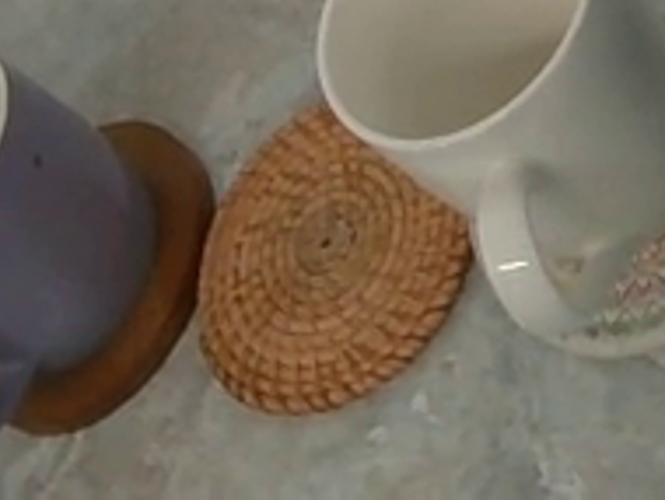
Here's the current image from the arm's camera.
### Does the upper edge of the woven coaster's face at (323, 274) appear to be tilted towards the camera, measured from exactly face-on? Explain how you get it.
Normal (right, down, forward): x=-0.55, y=-0.39, z=-0.74
Result: no

